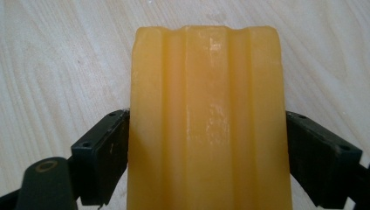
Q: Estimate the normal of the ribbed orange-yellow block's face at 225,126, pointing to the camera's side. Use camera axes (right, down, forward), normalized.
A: [0.08, -0.11, -0.99]
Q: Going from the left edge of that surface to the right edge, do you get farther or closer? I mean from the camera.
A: farther
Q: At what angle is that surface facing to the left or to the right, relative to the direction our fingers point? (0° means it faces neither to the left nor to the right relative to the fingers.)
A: 5° to the right
